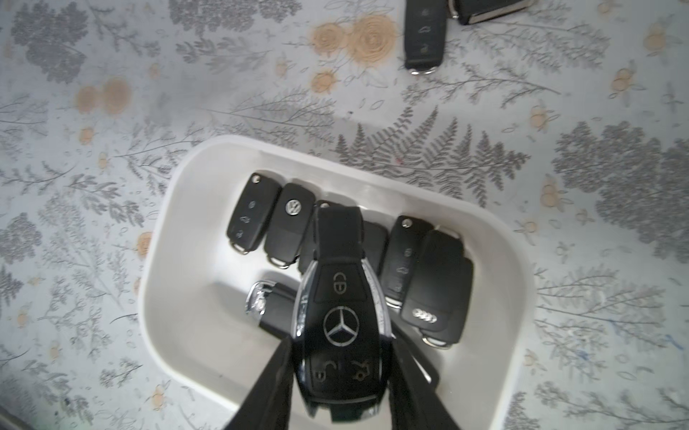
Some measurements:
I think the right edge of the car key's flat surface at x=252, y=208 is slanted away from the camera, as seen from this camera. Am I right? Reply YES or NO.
NO

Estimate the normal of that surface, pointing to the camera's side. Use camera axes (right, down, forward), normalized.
(-0.18, -0.06, -0.98)

